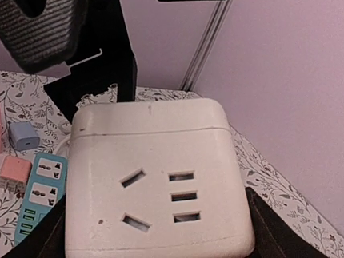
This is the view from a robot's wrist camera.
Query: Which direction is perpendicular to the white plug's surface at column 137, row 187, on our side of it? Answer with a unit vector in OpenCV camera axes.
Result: x=0.08, y=-0.50, z=-0.86
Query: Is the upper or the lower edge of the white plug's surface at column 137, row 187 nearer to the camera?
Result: lower
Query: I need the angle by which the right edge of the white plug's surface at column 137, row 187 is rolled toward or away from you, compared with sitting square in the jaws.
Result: away by 3 degrees
